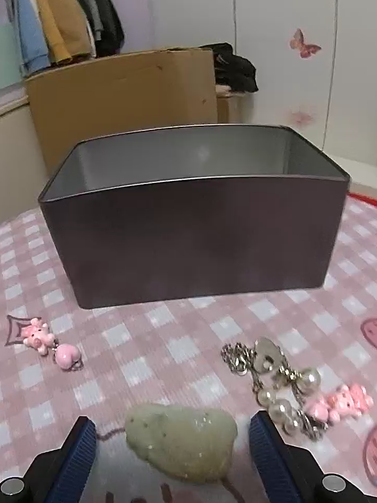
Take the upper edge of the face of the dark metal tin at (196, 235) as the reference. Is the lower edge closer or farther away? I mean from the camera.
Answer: farther away
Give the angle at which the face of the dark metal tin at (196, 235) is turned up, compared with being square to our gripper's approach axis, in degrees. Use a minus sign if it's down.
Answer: -38
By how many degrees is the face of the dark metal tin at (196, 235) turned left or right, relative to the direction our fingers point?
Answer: right by 3 degrees
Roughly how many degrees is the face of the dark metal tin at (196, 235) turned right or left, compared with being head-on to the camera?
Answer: right by 7 degrees
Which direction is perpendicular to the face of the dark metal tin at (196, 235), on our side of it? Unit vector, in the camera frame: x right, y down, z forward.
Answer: [0.09, 0.59, -0.80]
